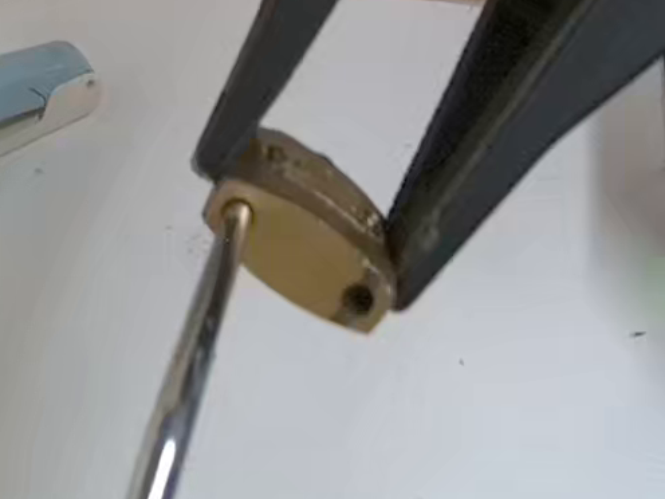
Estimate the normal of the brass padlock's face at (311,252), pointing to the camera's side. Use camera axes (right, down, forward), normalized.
x=0.00, y=0.40, z=-0.92

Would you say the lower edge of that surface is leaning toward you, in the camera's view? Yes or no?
no

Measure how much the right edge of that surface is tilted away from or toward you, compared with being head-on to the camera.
1° toward

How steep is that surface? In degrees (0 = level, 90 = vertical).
62°

